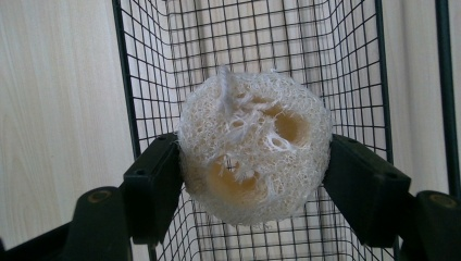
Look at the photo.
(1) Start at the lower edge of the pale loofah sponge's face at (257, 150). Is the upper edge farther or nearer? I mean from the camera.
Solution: Nearer
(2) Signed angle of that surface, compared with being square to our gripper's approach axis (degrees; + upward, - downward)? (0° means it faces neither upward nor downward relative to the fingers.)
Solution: 7
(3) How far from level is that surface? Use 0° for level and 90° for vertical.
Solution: 8 degrees
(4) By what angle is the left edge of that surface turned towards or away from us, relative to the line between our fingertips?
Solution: 0 degrees
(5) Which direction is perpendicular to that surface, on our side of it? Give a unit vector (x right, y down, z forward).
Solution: (0.01, 0.18, -0.98)
